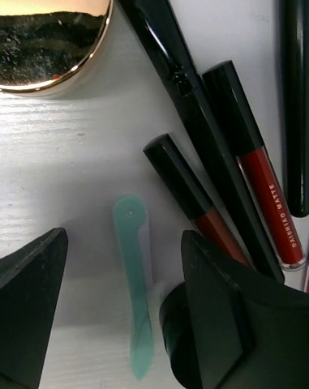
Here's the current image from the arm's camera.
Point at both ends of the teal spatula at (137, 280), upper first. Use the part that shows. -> (131, 194) and (145, 378)
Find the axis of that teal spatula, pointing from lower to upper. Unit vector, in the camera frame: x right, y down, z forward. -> x=-0.05, y=-0.96, z=-0.26
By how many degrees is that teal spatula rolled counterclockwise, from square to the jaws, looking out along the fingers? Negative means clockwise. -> 5
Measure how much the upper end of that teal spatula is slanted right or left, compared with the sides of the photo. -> Left by 4°
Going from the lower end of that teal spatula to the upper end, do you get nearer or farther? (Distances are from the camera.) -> Nearer
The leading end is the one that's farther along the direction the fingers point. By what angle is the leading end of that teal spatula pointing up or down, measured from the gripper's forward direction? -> Up by 55°
